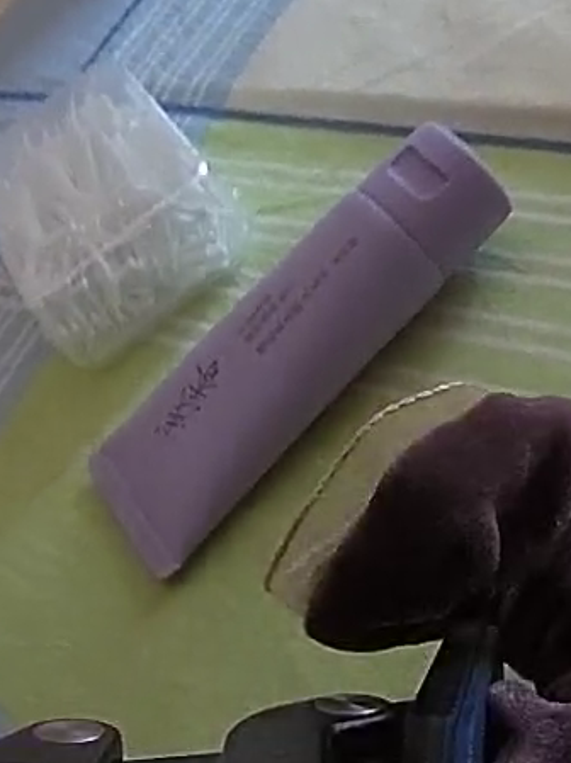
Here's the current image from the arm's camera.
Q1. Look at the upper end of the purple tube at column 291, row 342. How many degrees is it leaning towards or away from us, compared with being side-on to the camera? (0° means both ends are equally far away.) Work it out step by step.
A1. Ends: upper column 475, row 155; lower column 113, row 532
Axis, lower to upper (right, down, forward): [0.69, -0.72, -0.09]
Result: 4 deg towards

